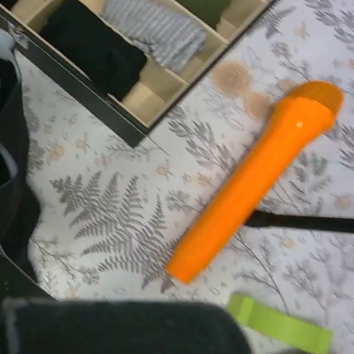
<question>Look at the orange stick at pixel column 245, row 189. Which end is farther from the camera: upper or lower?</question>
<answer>the upper end</answer>
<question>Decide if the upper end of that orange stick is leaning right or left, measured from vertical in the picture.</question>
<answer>right</answer>
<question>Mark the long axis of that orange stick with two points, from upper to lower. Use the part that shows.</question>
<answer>column 330, row 83 and column 174, row 277</answer>
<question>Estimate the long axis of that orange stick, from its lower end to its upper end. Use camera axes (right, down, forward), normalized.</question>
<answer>[0.56, -0.78, 0.29]</answer>
